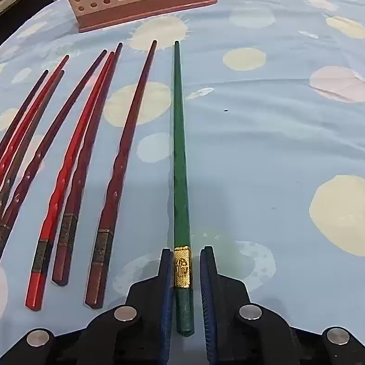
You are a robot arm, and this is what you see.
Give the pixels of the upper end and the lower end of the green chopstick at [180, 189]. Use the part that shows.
[177, 41] and [185, 336]
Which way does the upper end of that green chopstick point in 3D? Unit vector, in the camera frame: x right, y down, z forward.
(-0.03, -0.81, 0.59)
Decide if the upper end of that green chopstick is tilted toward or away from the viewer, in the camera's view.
Away from the viewer.
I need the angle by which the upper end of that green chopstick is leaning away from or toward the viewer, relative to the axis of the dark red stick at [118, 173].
1 deg away from the viewer.
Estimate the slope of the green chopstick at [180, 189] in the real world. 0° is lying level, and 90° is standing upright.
1 deg.
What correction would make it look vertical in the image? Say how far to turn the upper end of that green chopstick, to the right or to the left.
Turn it 2 deg to the right.
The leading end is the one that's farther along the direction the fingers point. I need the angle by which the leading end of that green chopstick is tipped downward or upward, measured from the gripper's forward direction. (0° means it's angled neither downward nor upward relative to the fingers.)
40 deg upward.
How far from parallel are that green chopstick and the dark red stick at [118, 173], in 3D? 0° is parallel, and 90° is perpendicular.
5 deg.
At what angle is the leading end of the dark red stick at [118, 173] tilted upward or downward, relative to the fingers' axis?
41 deg upward.
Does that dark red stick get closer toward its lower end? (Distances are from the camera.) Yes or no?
Yes.
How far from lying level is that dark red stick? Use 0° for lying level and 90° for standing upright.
1 deg.
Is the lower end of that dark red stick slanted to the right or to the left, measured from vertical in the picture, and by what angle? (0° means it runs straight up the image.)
13 deg to the left.
